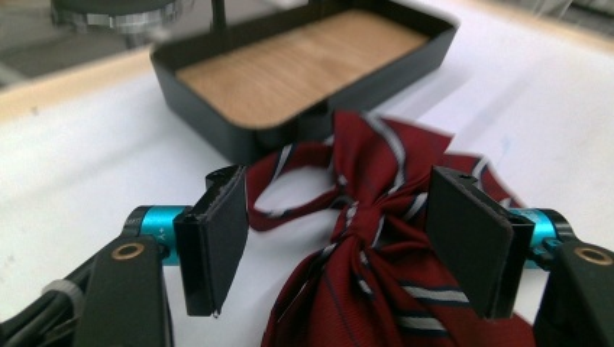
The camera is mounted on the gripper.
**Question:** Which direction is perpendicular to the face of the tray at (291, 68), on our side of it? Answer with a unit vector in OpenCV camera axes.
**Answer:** [0.09, -0.65, -0.75]

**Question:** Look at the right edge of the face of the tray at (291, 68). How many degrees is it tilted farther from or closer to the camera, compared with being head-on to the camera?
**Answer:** 7° farther from the camera

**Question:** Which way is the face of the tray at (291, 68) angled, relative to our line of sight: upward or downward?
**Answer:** upward

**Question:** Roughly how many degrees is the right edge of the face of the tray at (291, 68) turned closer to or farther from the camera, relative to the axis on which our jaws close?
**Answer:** 5° farther from the camera

